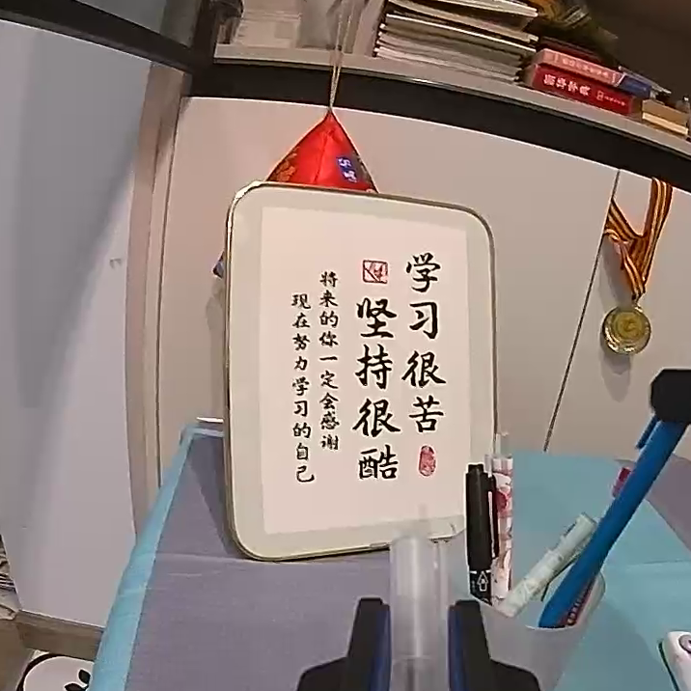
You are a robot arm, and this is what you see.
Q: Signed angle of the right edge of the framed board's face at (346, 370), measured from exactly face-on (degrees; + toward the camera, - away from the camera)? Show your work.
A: Normal (right, down, forward): x=0.33, y=-0.11, z=-0.94
Result: -20
